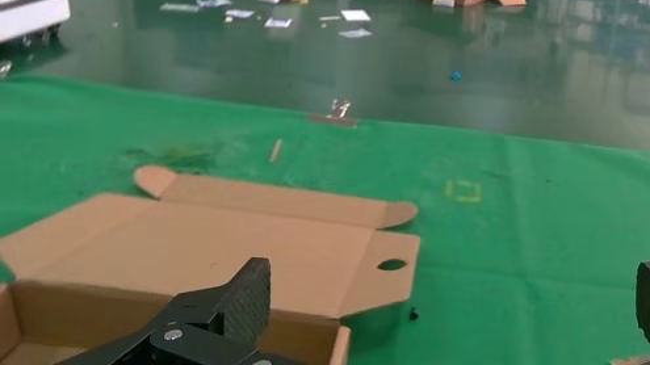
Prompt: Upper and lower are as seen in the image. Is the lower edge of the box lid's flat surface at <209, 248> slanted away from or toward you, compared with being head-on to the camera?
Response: toward

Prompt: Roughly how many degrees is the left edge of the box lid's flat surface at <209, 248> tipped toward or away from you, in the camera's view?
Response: 4 degrees toward

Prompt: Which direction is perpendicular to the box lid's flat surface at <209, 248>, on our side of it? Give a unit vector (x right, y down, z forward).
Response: [0.08, -0.95, -0.29]

